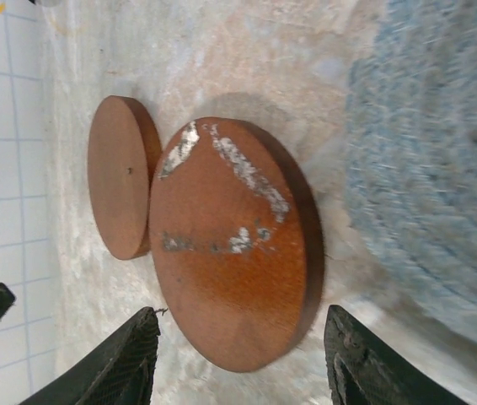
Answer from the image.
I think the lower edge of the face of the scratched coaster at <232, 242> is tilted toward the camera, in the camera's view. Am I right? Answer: No.
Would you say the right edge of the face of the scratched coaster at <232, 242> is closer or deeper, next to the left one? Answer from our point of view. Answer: Closer.
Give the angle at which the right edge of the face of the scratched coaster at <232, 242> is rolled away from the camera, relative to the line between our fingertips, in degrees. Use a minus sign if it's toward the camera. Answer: -49
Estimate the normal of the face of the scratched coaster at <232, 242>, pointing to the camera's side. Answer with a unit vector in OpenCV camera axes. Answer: x=-0.75, y=0.09, z=-0.65
